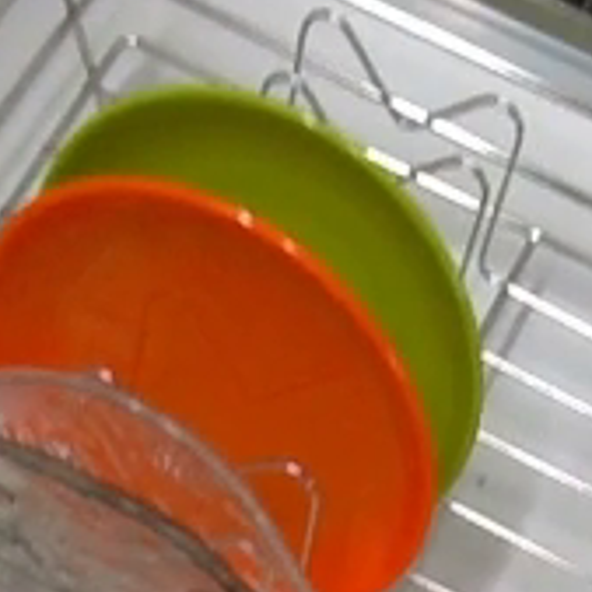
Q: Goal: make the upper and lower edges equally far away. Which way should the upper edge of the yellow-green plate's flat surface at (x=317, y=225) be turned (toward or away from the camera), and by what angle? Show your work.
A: Normal (right, down, forward): (-0.39, 0.42, -0.82)
Result: Turn it 24 degrees away from the camera
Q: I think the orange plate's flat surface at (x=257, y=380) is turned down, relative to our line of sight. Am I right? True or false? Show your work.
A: Normal (right, down, forward): (-0.45, 0.46, -0.77)
Result: True
